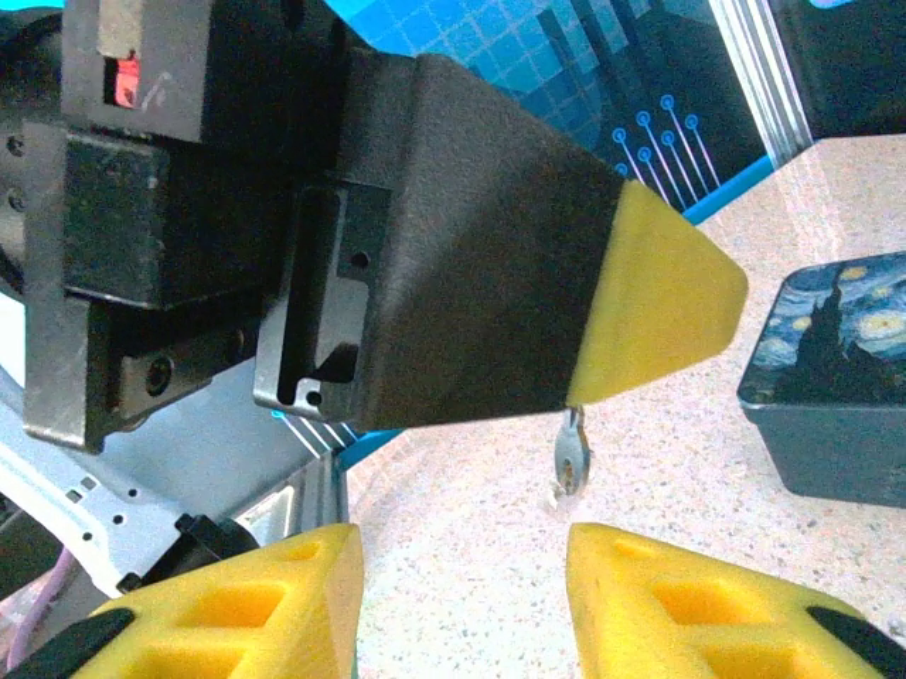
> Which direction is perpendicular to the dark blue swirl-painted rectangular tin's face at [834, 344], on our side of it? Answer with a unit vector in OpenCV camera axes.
[-0.54, -0.76, -0.36]
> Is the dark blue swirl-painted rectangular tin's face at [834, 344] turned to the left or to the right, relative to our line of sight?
To the left
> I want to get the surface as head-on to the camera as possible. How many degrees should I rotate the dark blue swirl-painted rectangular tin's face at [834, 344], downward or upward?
Turn it 51° downward
